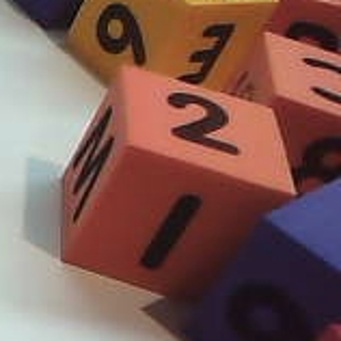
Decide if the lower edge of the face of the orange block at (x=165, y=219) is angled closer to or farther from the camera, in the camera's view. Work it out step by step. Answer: Normal (right, down, forward): x=0.01, y=0.57, z=-0.82
Result: farther
